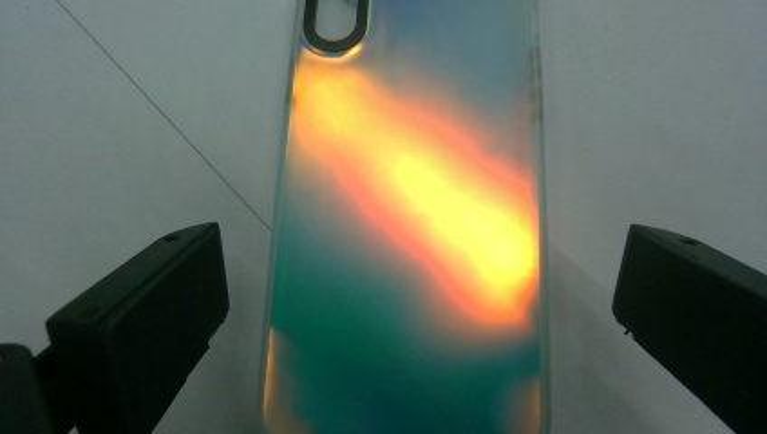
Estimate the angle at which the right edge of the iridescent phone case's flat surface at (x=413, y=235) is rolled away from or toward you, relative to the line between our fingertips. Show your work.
Normal (right, down, forward): (-0.03, -0.20, -0.98)
Line between the fingertips: (1.00, 0.01, 0.01)
Result: 2 degrees toward
